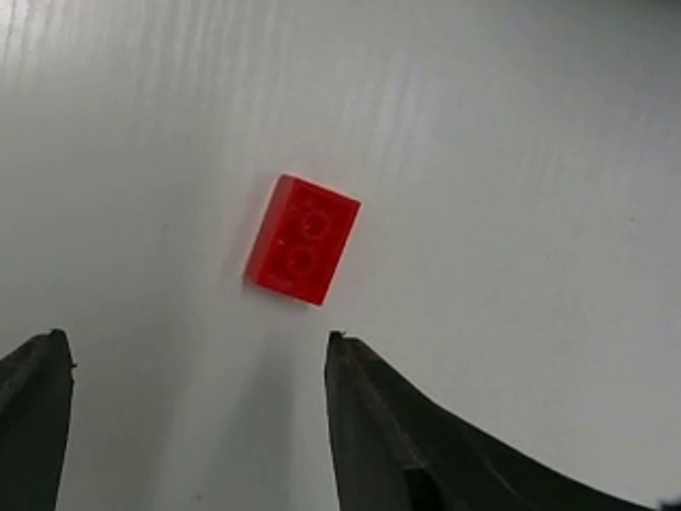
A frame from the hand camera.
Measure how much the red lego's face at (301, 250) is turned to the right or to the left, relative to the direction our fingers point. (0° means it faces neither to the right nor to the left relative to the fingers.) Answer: 18° to the right
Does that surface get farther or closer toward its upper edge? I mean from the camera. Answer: Closer
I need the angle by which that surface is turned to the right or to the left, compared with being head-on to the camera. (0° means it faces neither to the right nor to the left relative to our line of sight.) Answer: 20° to the right
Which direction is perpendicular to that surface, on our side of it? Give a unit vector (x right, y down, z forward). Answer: [0.38, 0.22, -0.90]
